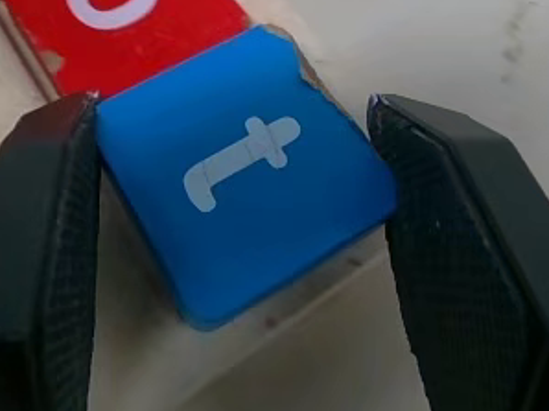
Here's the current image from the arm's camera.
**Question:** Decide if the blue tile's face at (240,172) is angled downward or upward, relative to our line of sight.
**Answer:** upward

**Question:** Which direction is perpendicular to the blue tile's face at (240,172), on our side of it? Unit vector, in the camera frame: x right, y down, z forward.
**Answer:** (0.08, -0.39, -0.92)

